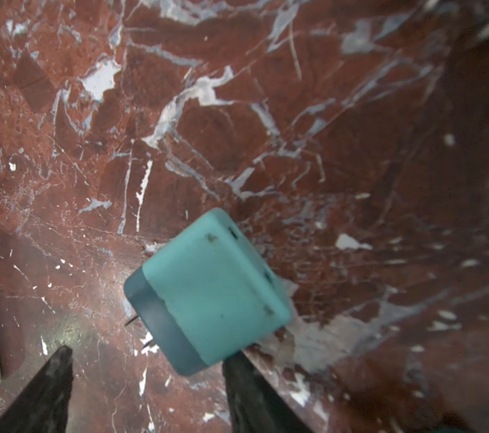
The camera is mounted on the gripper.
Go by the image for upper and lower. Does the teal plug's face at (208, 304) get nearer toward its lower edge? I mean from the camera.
nope
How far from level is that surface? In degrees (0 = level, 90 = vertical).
5 degrees
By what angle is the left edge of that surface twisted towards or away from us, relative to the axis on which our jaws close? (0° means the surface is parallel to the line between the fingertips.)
22 degrees away
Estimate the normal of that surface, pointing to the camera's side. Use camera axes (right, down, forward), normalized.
(0.01, 0.11, -0.99)
